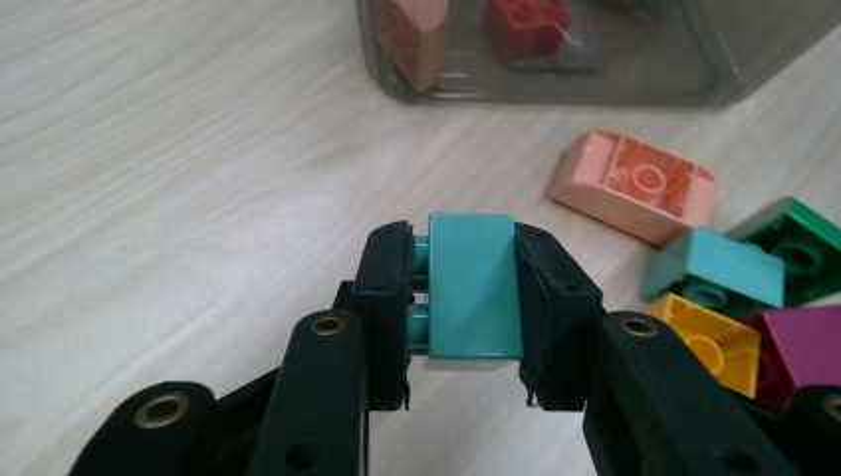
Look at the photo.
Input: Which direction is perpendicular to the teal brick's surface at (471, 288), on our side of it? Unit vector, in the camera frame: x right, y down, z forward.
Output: [0.00, -0.51, -0.86]
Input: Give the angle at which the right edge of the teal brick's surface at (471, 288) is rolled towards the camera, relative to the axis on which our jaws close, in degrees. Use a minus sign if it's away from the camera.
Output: 0
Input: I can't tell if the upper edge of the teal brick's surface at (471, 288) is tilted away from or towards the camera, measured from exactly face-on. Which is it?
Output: away
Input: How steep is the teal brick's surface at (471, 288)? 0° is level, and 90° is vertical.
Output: 6°
